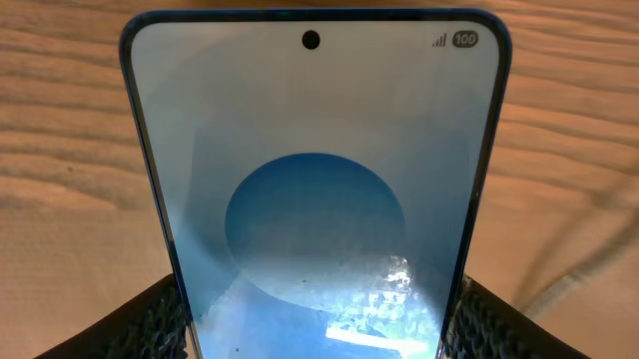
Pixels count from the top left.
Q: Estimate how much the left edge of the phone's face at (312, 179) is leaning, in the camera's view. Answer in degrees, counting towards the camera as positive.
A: -4
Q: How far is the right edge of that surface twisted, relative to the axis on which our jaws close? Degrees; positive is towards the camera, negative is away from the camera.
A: 2
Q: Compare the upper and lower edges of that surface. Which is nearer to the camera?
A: the upper edge
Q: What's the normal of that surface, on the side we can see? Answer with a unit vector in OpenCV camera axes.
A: x=-0.05, y=0.41, z=-0.91
